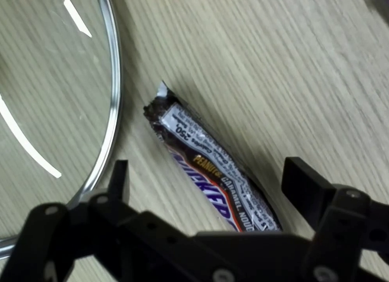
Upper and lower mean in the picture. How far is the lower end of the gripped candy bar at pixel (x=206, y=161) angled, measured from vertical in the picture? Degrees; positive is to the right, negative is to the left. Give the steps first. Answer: Ends: lower (x=269, y=238); upper (x=149, y=93)
Result: 40
